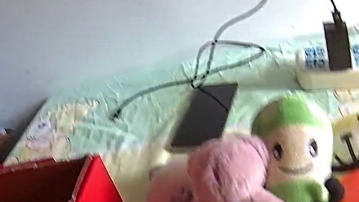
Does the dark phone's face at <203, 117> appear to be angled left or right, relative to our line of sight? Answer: Left
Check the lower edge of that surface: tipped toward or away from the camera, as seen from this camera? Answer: Toward the camera
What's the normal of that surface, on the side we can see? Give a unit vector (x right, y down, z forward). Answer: x=-0.29, y=-0.83, z=-0.48
